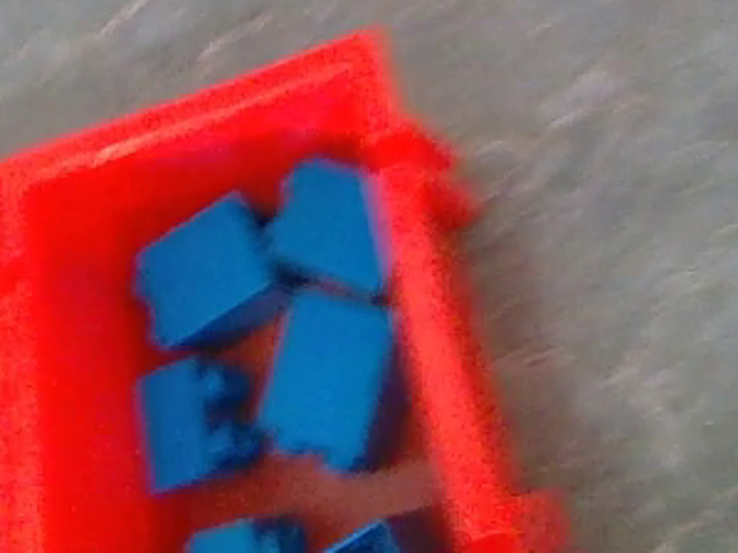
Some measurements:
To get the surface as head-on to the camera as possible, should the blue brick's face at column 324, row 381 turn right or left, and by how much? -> turn it 18° right
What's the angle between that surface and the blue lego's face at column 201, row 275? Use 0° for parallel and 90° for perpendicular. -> 7°
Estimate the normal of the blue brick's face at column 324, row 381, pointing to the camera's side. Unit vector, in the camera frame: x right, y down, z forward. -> x=-0.27, y=-0.18, z=-0.95
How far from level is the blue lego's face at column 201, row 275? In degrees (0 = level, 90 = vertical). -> 2°
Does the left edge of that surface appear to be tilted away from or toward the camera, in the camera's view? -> away
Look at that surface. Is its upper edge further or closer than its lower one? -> further
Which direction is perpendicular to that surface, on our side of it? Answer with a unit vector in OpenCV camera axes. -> x=-0.36, y=-0.11, z=-0.92
